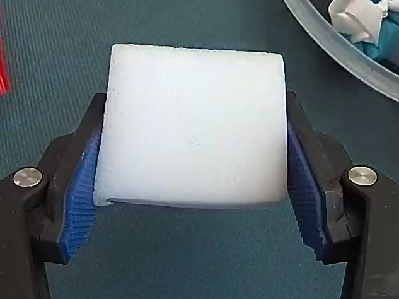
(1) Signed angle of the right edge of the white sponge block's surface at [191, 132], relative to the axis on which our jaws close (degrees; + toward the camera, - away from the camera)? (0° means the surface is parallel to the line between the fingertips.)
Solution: -2
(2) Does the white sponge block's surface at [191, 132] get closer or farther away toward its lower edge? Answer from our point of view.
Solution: closer
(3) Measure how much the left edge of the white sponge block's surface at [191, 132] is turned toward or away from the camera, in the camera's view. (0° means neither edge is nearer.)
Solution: 2° toward
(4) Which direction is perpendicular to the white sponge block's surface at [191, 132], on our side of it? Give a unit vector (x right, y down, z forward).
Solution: (0.05, -0.21, -0.98)
